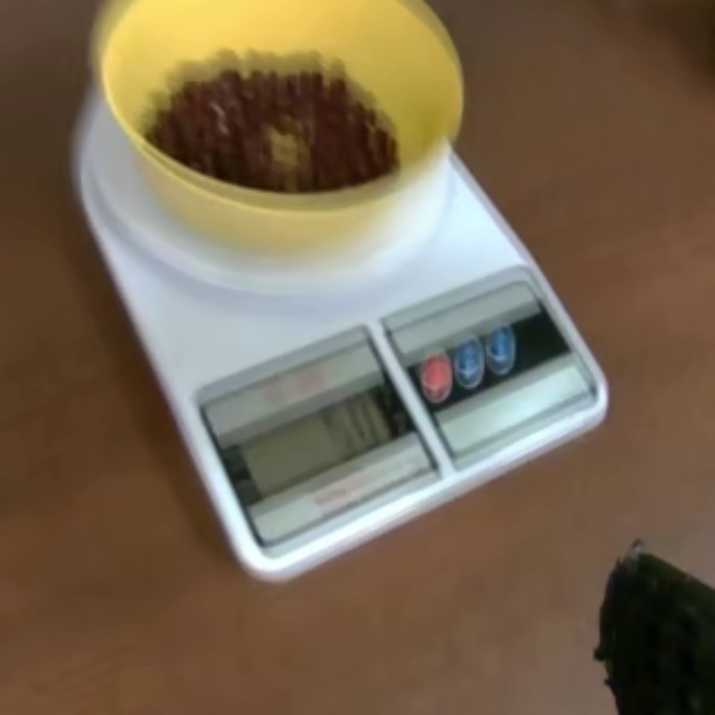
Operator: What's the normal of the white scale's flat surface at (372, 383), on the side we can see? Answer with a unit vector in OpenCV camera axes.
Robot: x=0.27, y=-0.37, z=-0.89
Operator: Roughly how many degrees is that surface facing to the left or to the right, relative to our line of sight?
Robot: 18 degrees right
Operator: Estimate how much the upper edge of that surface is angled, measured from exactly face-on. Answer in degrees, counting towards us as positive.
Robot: -20
